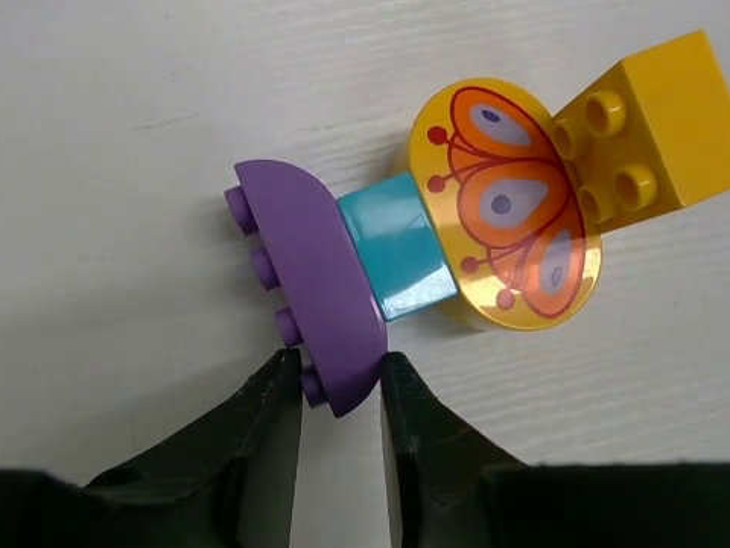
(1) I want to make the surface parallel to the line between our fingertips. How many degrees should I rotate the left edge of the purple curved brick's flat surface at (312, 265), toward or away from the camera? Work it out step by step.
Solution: Normal (right, down, forward): [0.07, -0.02, -1.00]
Line between the fingertips: [1.00, -0.01, 0.00]
Result: turn it away from the camera by 4°
